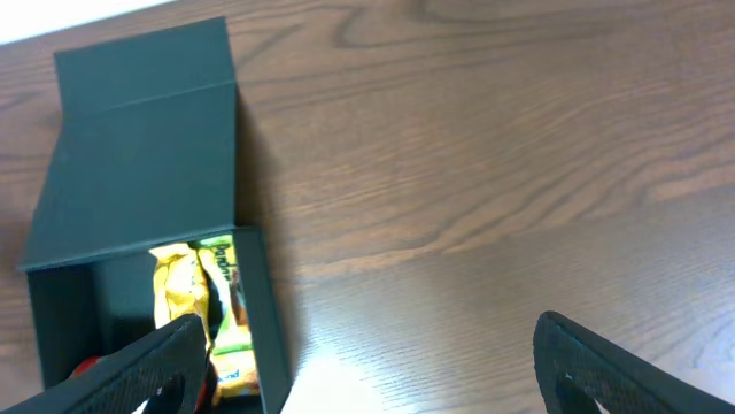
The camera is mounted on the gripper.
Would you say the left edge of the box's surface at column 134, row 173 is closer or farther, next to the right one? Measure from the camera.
farther
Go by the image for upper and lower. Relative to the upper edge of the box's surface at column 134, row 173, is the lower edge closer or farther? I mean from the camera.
closer
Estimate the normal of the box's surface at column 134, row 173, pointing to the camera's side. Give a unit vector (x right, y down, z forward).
x=-0.10, y=-0.47, z=-0.88
